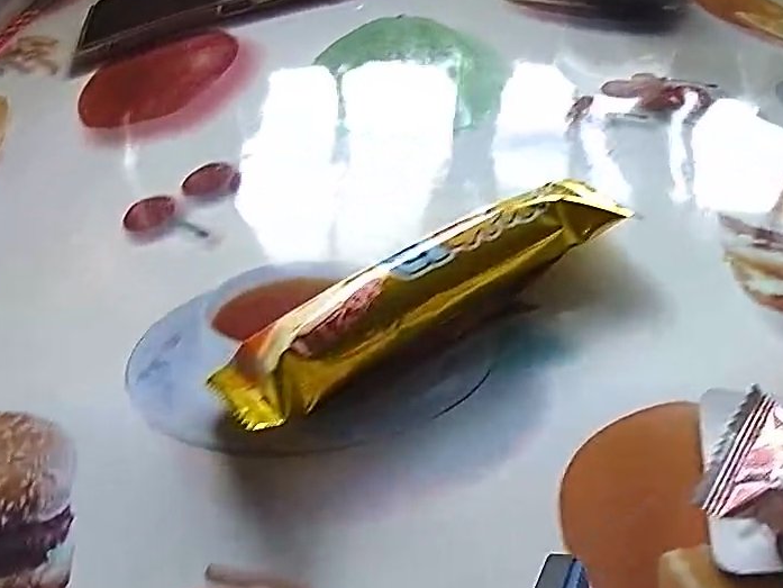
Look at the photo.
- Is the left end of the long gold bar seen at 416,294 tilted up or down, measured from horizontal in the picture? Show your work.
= Ends: left 225,415; right 617,186
Result: Down.
